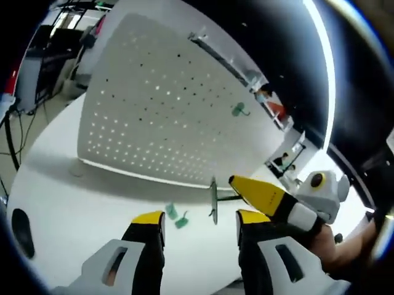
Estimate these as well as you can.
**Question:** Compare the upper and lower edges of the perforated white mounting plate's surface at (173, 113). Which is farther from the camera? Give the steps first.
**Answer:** Normal (right, down, forward): [0.33, 0.61, -0.72]
Result: Lower.

